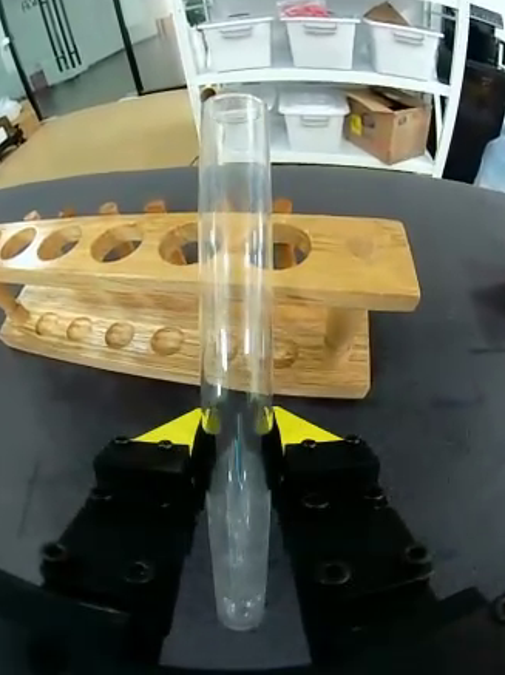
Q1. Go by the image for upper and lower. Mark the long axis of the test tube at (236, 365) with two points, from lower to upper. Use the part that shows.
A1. (244, 629) and (234, 94)

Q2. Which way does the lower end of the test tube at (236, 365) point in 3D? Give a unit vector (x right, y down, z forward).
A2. x=0.02, y=1.00, z=0.03

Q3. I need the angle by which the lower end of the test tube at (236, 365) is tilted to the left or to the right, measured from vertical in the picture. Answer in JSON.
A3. {"direction": "right", "degrees": 1}

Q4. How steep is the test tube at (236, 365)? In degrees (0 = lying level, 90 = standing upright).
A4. 31 degrees

